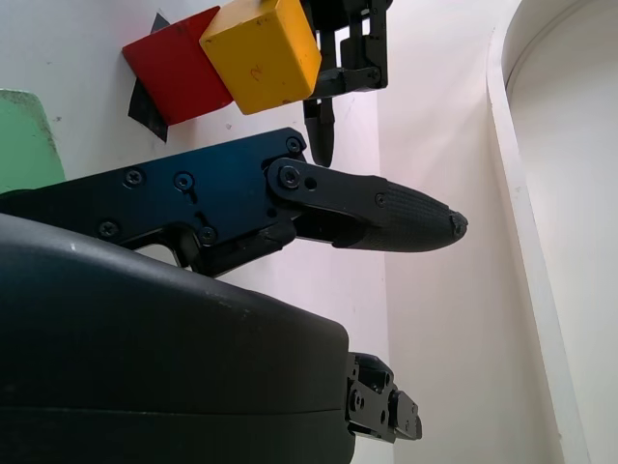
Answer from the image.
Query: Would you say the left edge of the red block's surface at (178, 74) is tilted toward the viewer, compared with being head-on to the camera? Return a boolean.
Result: false
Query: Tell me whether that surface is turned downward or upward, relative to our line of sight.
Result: downward
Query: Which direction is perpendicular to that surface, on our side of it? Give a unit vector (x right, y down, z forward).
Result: x=-0.21, y=0.62, z=-0.76
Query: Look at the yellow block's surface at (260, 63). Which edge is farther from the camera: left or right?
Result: the left edge
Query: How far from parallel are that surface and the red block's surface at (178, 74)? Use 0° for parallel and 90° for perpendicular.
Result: 8°
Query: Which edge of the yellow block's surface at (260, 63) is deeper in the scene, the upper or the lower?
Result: the lower edge
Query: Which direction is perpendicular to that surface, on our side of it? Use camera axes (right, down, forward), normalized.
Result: x=-0.12, y=0.70, z=-0.70
